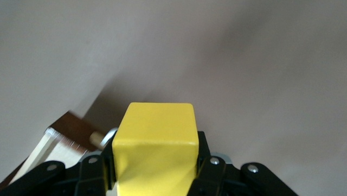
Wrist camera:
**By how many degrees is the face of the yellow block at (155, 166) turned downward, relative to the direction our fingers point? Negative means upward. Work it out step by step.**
Normal (right, down, forward): x=-0.01, y=0.40, z=-0.91
Fingers: x=0.00, y=-0.26, z=0.97
Result: 9

